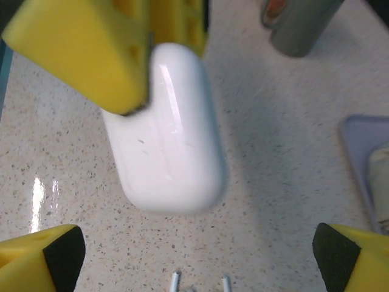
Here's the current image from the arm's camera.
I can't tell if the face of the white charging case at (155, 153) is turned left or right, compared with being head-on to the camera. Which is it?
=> left
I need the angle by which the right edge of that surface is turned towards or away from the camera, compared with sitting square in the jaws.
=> towards by 26 degrees
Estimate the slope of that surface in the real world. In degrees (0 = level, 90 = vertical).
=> 51 degrees
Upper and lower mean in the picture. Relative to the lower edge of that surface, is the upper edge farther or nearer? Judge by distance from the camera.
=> nearer
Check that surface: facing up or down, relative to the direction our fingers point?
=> up
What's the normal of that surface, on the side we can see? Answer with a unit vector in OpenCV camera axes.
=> (-0.46, 0.17, -0.87)
